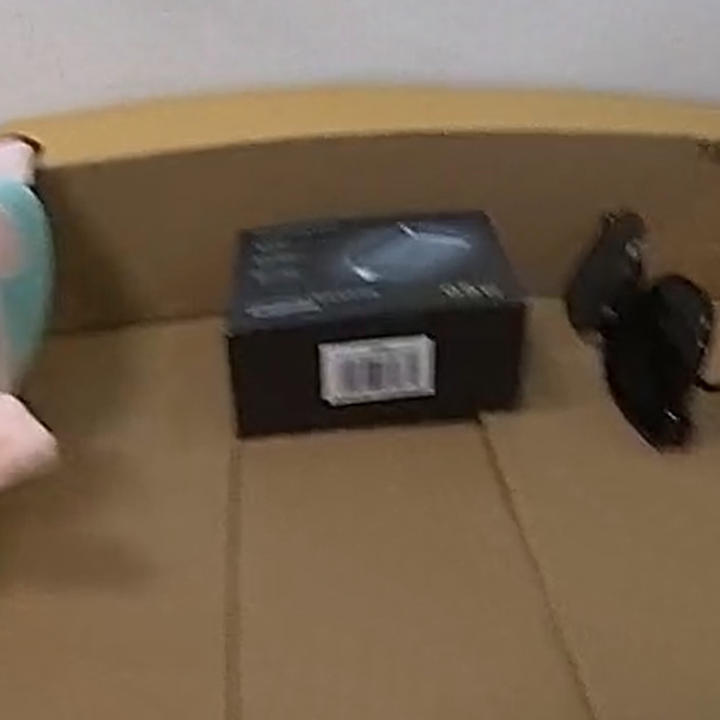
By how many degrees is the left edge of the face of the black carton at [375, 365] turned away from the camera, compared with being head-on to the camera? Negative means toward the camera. -5
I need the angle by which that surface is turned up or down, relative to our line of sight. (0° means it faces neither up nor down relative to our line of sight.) 24° down
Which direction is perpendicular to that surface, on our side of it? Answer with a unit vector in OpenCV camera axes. x=0.07, y=0.40, z=-0.91
